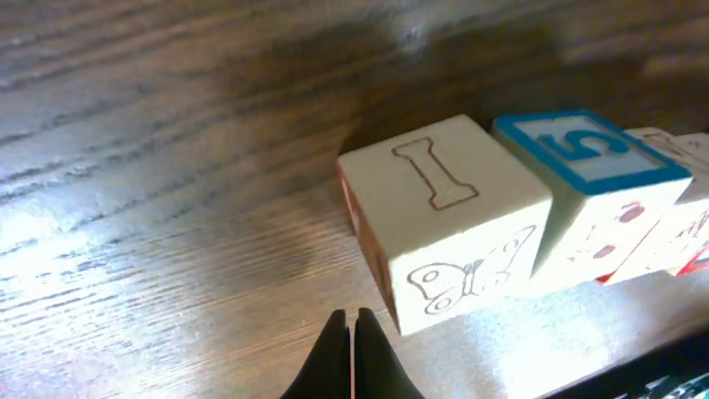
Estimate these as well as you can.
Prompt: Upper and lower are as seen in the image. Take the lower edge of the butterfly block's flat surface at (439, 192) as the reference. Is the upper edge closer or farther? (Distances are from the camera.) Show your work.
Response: Normal (right, down, forward): x=-0.14, y=-0.67, z=-0.73
Result: Farther.

